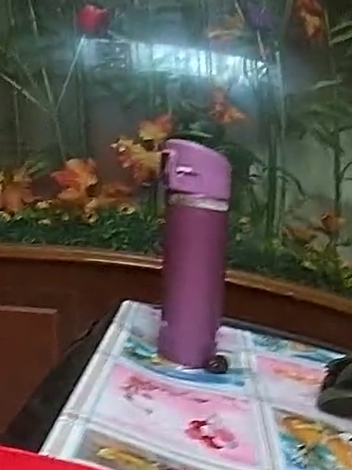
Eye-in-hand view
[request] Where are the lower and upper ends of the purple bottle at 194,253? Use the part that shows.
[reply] 186,366 and 195,142
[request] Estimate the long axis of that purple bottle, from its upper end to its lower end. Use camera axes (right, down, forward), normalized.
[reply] x=-0.08, y=0.99, z=0.11
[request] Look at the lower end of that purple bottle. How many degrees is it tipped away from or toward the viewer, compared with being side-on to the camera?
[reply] 8° away
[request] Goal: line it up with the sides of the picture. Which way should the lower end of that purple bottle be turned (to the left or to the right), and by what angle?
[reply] turn it 2° right
